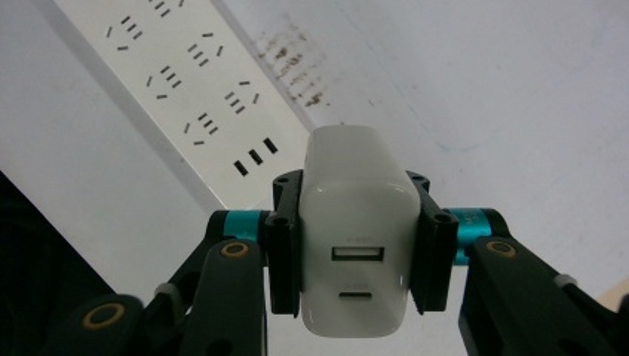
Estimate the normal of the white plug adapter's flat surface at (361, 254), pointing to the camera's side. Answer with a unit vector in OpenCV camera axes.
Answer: (-0.01, 0.33, -0.94)
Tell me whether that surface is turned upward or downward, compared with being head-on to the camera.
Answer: down
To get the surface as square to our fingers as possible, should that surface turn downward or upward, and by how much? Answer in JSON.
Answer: {"turn": "up", "degrees": 2}
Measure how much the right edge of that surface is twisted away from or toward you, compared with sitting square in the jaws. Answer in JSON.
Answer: {"direction": "toward", "degrees": 1}
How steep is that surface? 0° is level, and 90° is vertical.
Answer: 12°
